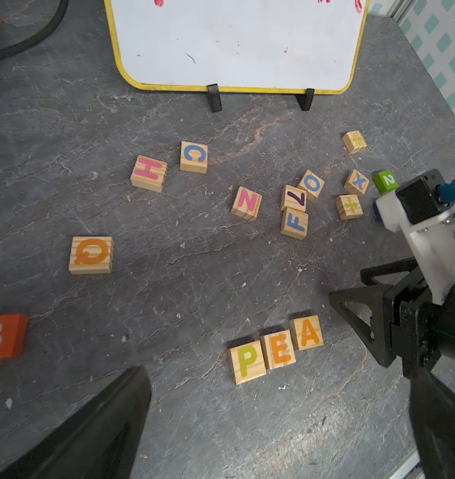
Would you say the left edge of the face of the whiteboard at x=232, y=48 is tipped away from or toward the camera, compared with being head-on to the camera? toward the camera
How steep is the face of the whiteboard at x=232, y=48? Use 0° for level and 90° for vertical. 55°
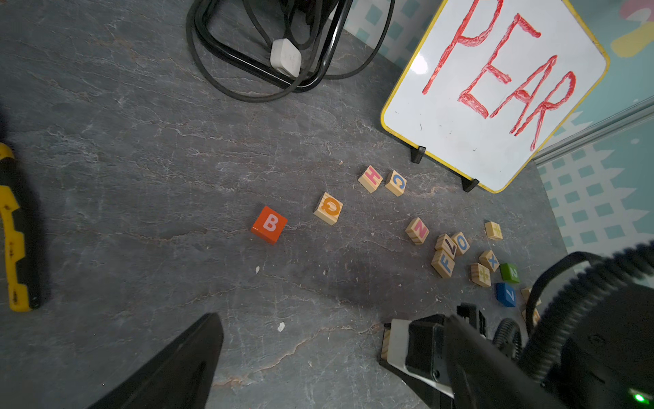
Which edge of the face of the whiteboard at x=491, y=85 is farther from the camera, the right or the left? the right edge
